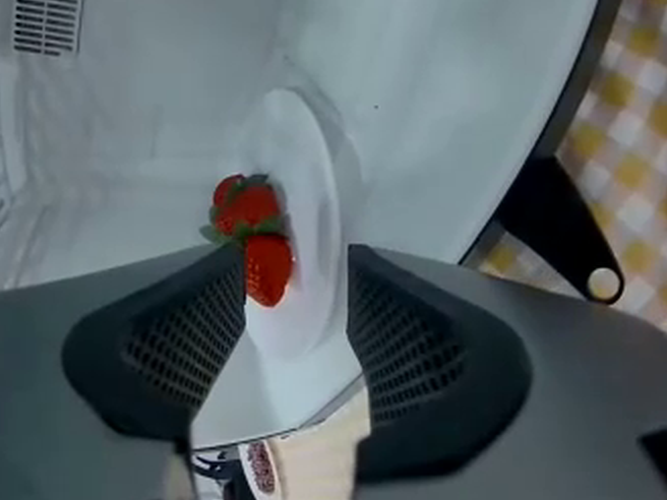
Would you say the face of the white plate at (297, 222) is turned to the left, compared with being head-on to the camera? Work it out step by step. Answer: Normal (right, down, forward): x=-0.82, y=0.13, z=-0.56
Result: Yes.
